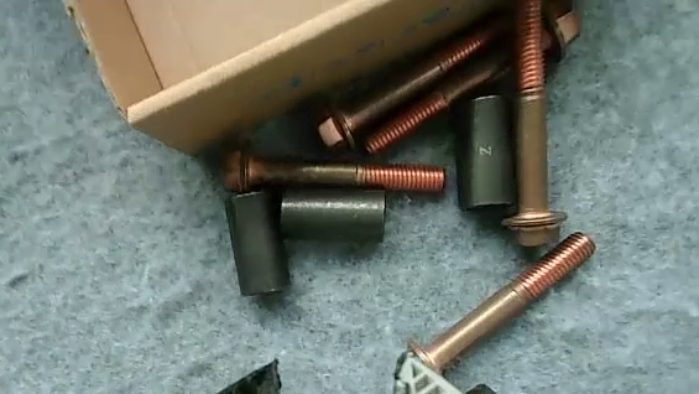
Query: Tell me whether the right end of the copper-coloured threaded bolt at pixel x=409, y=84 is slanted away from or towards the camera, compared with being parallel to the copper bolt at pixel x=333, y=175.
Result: away from the camera
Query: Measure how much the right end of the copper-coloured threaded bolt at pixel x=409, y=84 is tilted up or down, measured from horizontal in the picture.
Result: 33° up
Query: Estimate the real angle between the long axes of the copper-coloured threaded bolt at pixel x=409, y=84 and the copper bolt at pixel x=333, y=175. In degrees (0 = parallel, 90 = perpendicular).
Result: 34°
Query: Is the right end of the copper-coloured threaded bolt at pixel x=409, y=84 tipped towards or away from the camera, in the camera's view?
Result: away from the camera
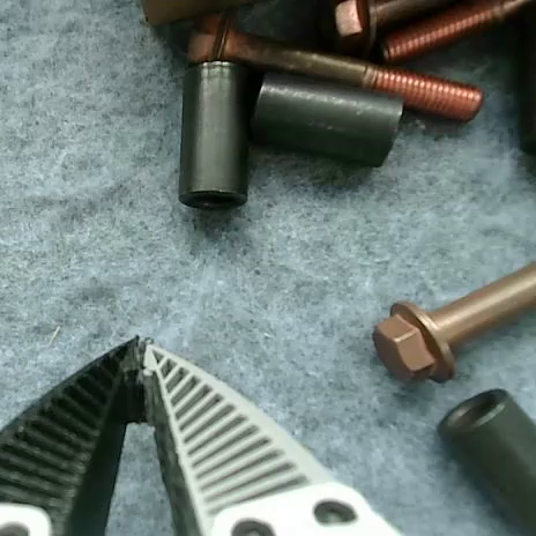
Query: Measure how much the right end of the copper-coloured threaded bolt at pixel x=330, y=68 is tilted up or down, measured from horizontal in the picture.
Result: 14° down
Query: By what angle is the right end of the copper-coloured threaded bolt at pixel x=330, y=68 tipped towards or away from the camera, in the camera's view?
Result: 5° away from the camera
